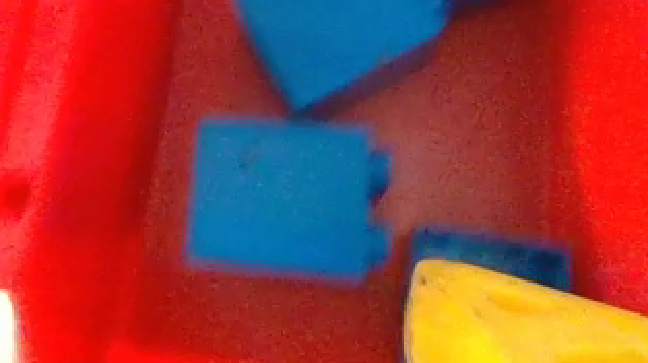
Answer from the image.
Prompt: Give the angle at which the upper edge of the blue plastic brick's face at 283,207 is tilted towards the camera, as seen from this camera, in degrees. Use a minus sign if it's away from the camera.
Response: -4

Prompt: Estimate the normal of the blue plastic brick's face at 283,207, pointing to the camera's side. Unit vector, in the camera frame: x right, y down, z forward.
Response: [0.04, -0.10, -0.99]

